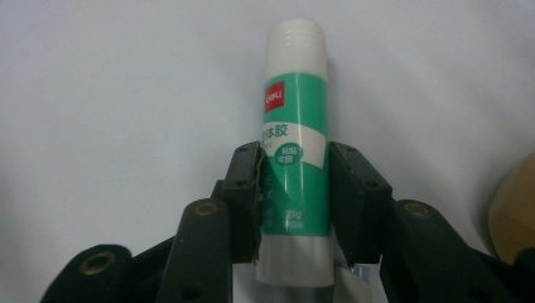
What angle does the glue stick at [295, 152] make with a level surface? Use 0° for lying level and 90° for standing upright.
4°
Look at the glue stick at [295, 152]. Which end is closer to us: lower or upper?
the lower end
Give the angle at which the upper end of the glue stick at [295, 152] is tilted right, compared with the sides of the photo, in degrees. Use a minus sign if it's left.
-1
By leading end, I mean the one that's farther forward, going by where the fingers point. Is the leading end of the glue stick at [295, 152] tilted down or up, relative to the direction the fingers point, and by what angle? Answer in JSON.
{"direction": "up", "degrees": 58}
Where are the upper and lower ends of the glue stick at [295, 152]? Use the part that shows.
[293, 19] and [297, 286]
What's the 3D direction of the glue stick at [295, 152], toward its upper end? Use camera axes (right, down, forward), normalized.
(0.01, -0.97, 0.25)
